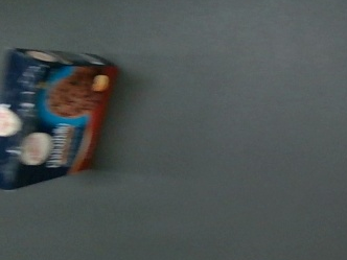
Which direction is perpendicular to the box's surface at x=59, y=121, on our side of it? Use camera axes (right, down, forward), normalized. [0.77, 0.36, -0.53]
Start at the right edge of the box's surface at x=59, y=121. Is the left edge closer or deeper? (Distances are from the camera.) closer
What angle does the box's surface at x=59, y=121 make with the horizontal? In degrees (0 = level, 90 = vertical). 82°
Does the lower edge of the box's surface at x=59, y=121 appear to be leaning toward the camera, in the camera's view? no
